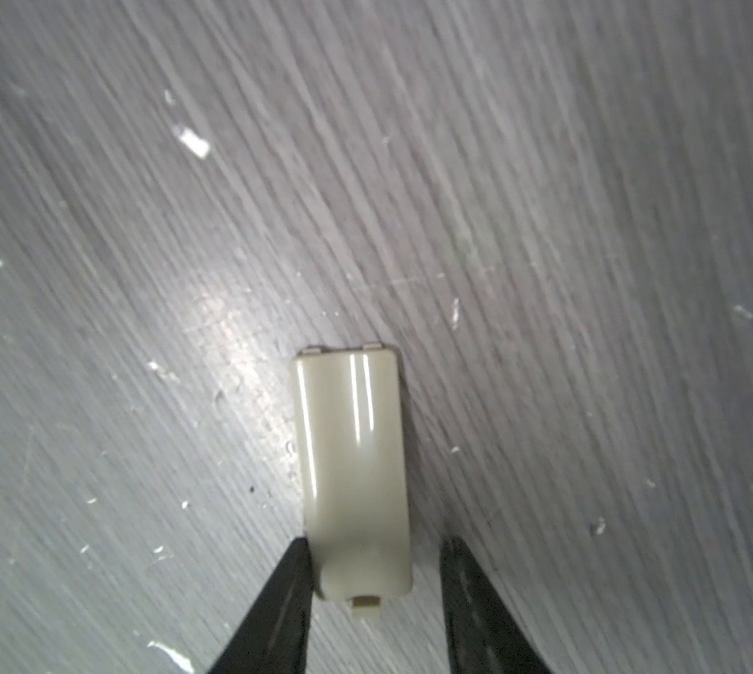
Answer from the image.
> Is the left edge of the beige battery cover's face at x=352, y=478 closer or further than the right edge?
further
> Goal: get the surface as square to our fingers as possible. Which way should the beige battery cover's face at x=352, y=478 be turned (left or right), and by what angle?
turn it right by 5 degrees
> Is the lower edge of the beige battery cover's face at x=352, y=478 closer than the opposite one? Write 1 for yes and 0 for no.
0
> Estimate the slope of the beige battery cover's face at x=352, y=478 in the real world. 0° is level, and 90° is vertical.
8 degrees
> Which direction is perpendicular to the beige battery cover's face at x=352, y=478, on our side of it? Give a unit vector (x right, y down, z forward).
[-0.07, 0.13, -0.99]
